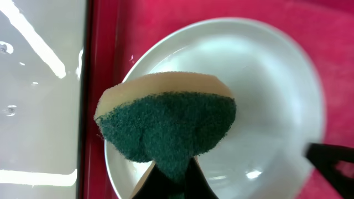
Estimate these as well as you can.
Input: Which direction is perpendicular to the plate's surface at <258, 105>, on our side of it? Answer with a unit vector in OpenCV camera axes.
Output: [0.18, 0.19, -0.97]
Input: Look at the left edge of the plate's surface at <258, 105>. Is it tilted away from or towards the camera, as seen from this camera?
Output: towards
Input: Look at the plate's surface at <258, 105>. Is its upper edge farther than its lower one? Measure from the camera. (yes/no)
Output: no
